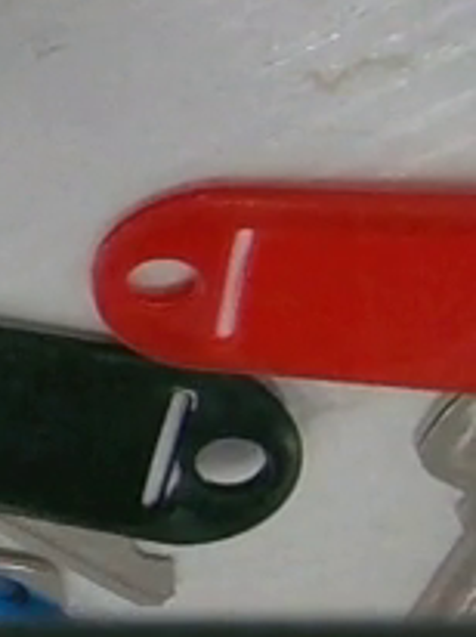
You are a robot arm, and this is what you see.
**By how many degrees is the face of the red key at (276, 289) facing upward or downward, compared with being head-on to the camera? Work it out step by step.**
Normal (right, down, forward): x=0.07, y=0.57, z=-0.82
Result: down by 34 deg

